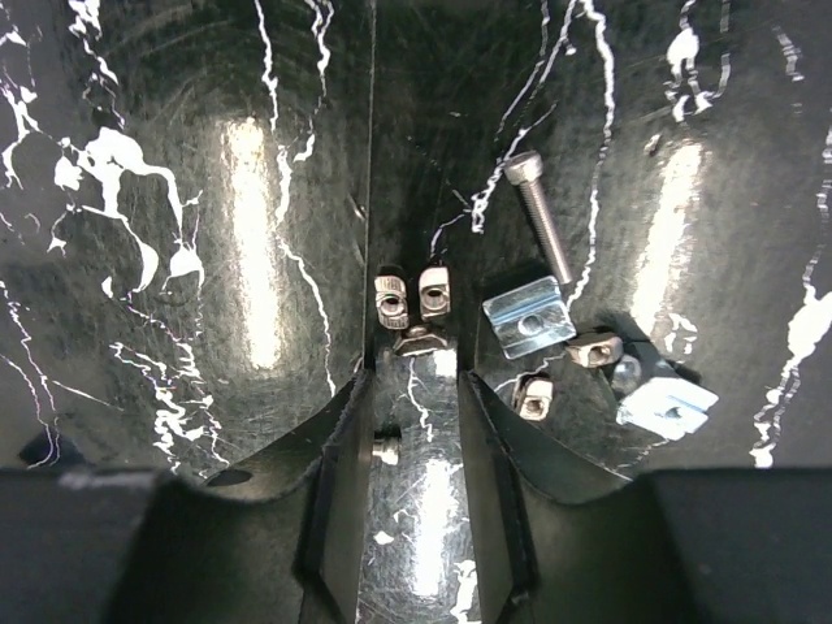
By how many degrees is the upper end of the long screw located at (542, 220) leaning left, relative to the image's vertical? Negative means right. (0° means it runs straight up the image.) 20
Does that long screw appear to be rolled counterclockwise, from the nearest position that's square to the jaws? yes
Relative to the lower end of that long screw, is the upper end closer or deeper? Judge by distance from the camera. closer
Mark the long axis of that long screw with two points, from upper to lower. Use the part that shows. (518, 155) and (565, 285)
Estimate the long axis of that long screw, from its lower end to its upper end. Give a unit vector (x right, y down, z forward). [-0.43, -0.78, -0.45]
